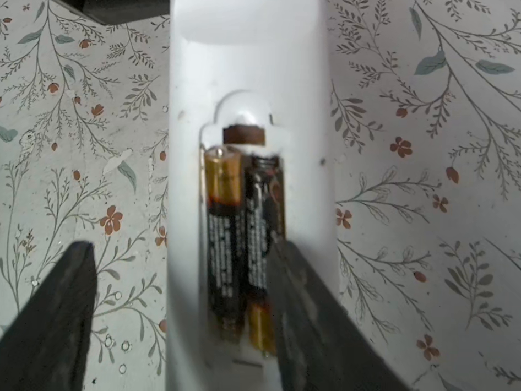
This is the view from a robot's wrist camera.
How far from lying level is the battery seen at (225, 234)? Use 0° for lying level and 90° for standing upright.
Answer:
30°
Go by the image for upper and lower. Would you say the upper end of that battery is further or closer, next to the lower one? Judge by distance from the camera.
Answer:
Closer
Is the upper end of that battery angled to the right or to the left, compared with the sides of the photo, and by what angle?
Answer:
1° left
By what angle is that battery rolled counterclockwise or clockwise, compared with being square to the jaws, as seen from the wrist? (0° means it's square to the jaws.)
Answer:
1° CCW
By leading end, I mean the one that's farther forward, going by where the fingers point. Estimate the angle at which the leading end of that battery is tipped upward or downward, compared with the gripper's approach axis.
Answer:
58° up
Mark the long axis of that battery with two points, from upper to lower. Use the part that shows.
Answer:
(222, 146) and (228, 341)
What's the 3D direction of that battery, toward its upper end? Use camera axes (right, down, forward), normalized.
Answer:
x=0.00, y=-0.97, z=-0.26
